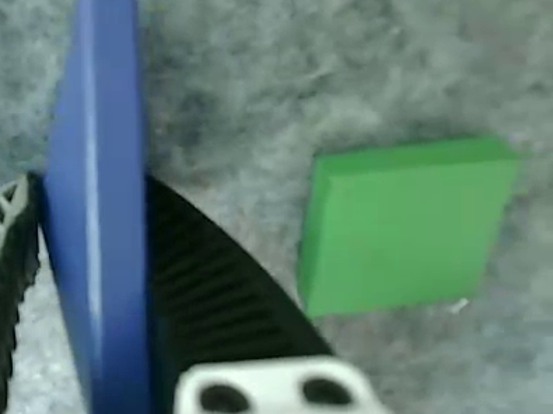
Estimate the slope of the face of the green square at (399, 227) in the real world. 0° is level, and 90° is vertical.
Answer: 1°
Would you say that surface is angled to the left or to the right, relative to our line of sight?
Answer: right
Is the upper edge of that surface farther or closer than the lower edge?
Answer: closer
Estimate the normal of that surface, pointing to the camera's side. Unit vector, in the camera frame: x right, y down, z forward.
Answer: [0.28, 0.61, -0.74]
